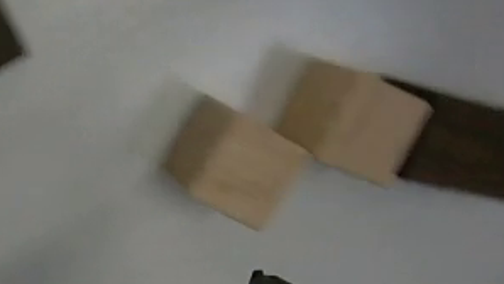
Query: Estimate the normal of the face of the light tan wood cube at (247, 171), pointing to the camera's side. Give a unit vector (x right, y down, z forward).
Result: [0.35, 0.32, -0.88]
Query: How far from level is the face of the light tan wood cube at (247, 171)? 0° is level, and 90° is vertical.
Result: 5°
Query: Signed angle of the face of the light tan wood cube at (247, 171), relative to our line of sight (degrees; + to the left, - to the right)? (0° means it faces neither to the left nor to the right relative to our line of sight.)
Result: -22
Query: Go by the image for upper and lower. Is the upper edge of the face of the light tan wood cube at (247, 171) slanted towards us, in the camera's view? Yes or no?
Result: yes
